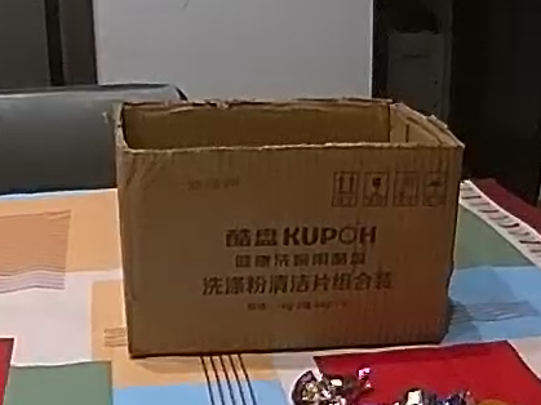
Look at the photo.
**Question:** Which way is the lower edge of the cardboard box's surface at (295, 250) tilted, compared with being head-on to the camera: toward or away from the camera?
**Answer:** away from the camera

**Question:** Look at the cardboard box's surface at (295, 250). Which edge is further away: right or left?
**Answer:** the right edge

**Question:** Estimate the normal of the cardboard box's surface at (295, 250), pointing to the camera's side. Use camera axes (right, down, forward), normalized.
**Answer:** x=0.17, y=0.35, z=-0.92

